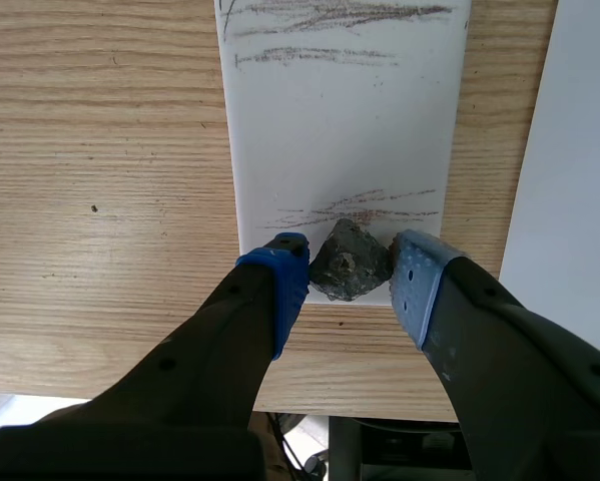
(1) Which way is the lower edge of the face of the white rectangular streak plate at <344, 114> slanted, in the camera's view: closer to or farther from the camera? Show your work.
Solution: Normal (right, down, forward): x=-0.11, y=0.44, z=-0.89
Result: farther
